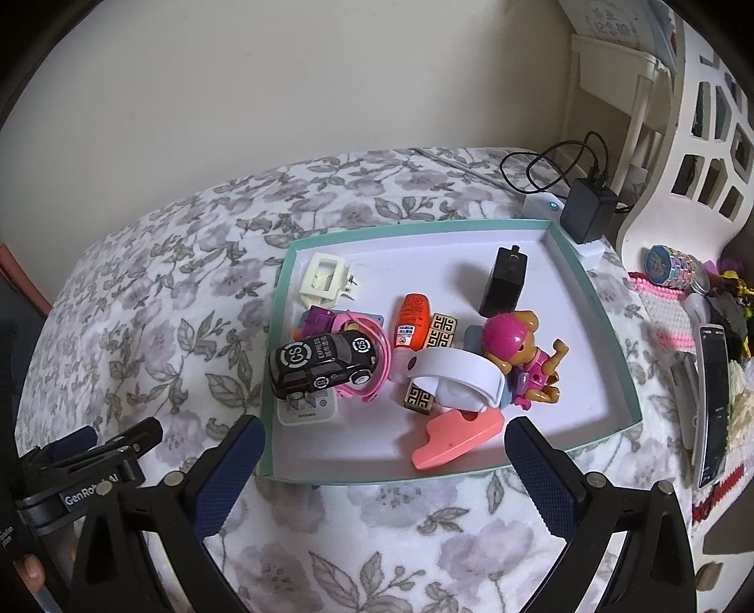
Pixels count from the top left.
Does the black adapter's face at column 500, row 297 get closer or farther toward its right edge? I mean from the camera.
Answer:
Closer.
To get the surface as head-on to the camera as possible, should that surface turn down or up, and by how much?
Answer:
Turn it up by 44 degrees.
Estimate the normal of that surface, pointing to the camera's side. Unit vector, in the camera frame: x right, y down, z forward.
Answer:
[-0.44, 0.71, -0.55]
